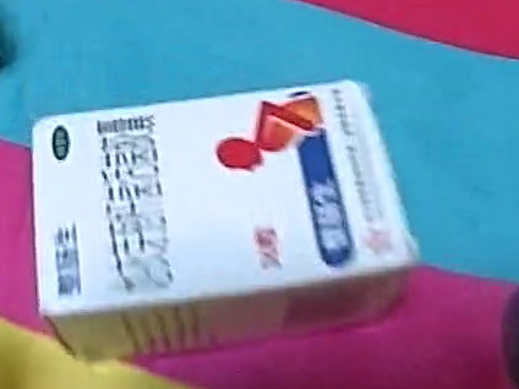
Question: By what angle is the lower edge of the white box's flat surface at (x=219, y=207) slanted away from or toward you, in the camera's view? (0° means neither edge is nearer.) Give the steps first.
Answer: Normal (right, down, forward): [0.05, -0.39, -0.92]
Result: 22 degrees toward me

